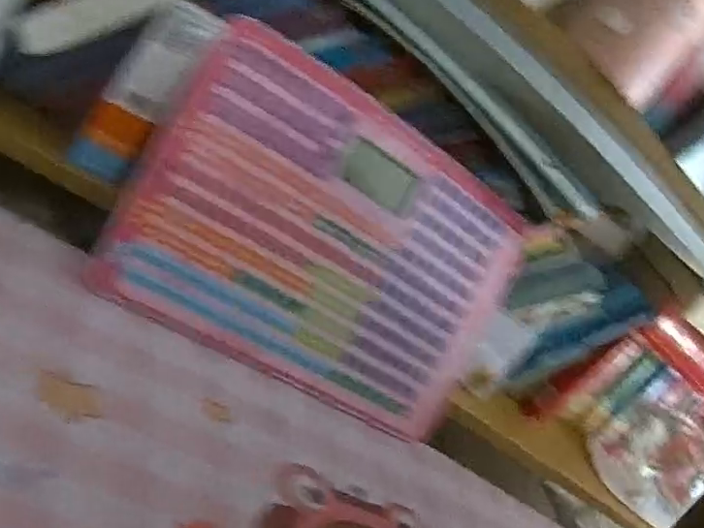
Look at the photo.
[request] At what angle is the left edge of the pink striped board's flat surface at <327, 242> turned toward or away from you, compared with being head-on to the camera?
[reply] toward me by 28 deg
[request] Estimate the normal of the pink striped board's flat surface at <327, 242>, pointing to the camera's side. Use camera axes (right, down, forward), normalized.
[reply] (0.49, 0.14, -0.86)
